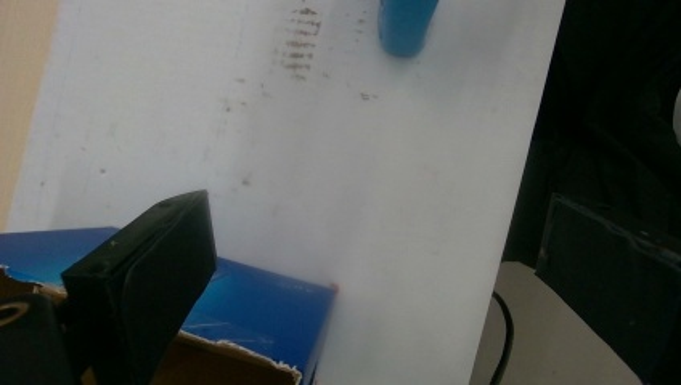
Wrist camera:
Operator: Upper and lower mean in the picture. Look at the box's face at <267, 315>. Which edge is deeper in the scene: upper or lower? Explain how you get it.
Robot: Normal (right, down, forward): [0.23, -0.97, -0.01]
Result: Upper
